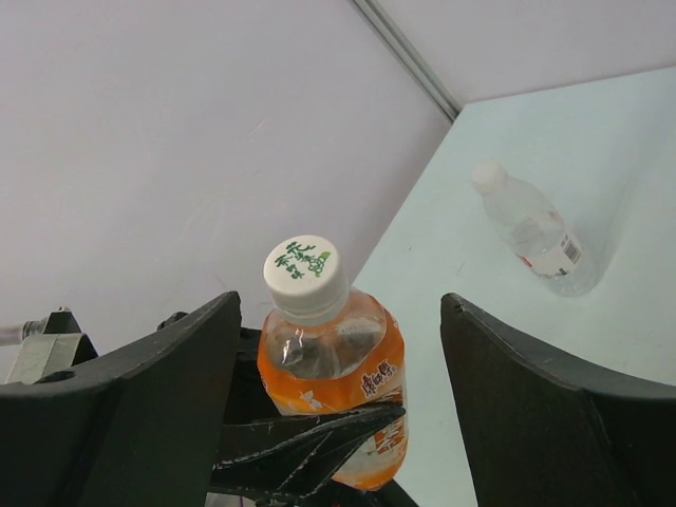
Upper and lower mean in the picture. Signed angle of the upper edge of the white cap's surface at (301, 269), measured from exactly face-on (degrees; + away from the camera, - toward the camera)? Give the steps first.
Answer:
Normal (right, down, forward): [-0.20, -0.52, -0.83]
Result: 30
